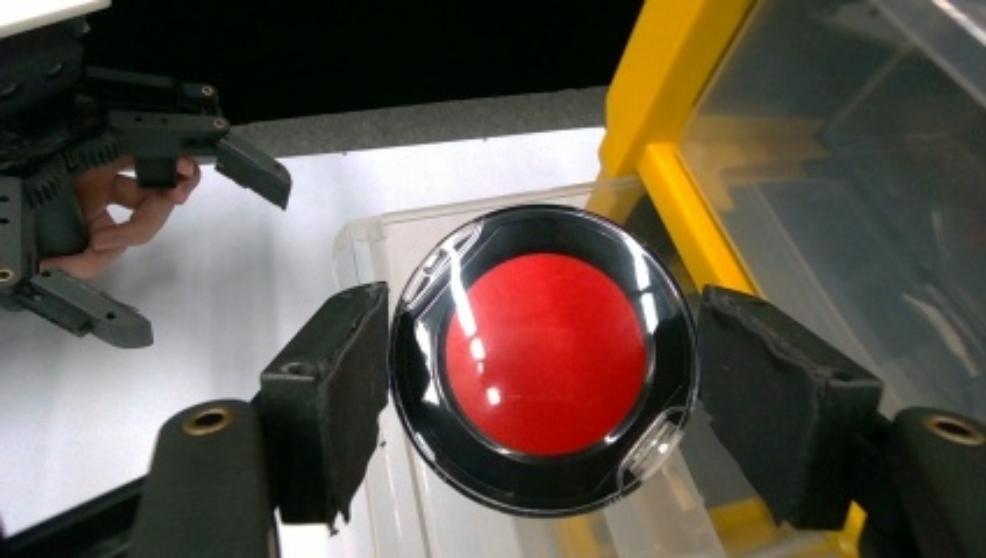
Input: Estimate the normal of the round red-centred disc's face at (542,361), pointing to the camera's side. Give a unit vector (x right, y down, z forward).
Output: [0.02, -0.20, -0.98]
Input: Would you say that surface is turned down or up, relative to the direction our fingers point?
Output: up
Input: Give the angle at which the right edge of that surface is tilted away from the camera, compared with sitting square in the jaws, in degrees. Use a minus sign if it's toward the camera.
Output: 0
